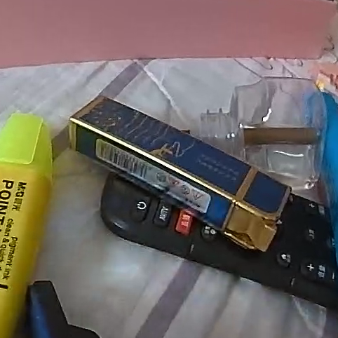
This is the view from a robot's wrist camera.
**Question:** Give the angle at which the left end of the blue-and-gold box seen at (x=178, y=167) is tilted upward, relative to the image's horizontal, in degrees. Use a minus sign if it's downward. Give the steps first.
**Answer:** Ends: left (x=73, y=111); right (x=278, y=228)
Result: 30

